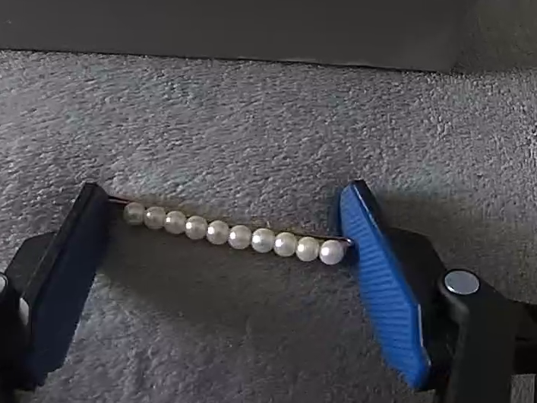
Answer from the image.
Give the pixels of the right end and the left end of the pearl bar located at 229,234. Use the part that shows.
349,254 and 111,206

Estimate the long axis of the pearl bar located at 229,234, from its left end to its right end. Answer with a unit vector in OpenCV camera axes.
x=0.98, y=0.18, z=-0.08

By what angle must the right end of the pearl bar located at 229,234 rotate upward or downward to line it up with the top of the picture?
turn it 11° upward

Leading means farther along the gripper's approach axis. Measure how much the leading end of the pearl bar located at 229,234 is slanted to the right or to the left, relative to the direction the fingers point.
75° to the left

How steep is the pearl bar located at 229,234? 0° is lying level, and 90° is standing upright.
2°

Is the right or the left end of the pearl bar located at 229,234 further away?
the left end

